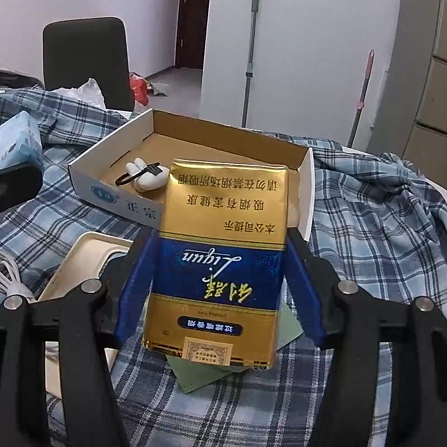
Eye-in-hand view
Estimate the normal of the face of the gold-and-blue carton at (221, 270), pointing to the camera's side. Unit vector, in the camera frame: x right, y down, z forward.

x=-0.12, y=-0.15, z=-0.98

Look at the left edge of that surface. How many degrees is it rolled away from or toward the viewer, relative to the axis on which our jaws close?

9° away

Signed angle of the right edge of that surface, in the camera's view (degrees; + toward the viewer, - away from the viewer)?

8

